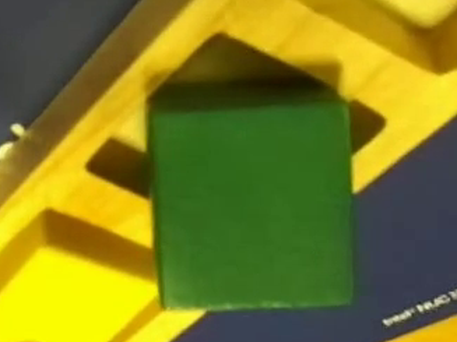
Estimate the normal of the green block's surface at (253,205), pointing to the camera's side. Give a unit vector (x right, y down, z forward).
[0.06, 0.24, -0.97]
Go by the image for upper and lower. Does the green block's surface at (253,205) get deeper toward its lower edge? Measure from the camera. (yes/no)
yes
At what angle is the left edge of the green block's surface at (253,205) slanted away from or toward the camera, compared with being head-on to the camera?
toward by 5 degrees
